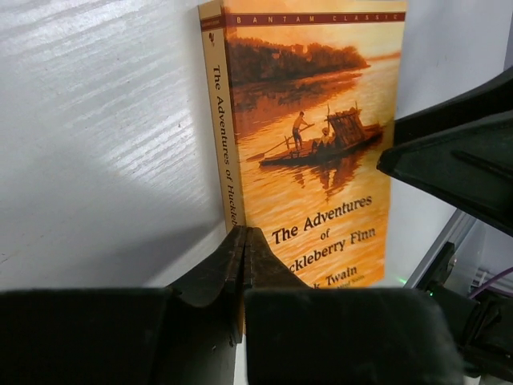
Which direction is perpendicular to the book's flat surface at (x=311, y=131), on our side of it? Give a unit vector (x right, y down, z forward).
[0.52, 0.27, -0.81]

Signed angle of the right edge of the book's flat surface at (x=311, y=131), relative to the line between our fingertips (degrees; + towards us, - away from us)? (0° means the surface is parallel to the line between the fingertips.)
-32

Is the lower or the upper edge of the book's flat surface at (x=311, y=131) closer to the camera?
upper

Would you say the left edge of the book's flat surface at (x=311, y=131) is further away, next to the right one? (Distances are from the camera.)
nope

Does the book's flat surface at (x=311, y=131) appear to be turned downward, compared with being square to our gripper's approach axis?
nope

